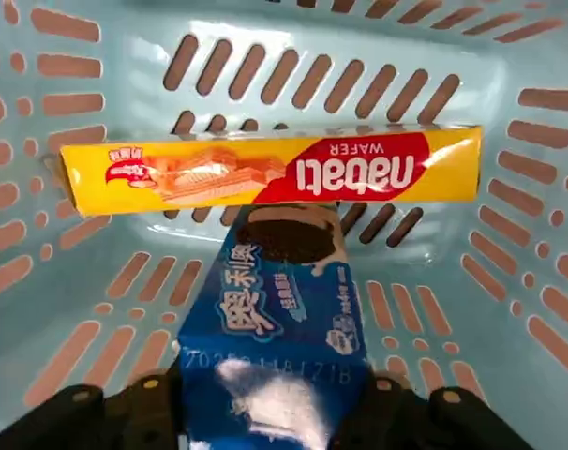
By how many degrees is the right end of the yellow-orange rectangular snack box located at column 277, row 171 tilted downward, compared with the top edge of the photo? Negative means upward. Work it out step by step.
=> Ends: right column 479, row 163; left column 65, row 181
Result: -2
